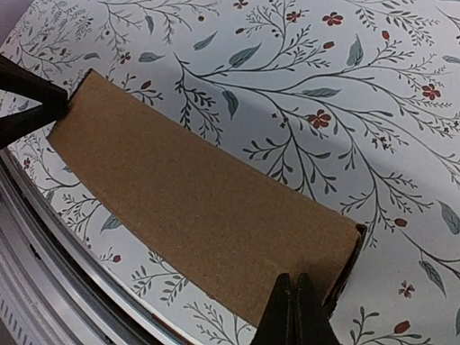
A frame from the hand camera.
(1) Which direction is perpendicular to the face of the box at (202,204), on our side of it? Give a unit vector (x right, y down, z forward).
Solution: x=-0.33, y=-0.30, z=-0.89
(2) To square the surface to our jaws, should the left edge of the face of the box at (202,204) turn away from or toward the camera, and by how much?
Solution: Turn it toward the camera by 8°
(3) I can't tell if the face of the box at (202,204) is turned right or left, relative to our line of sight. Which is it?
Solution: Left
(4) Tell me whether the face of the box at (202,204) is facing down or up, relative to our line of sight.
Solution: Up
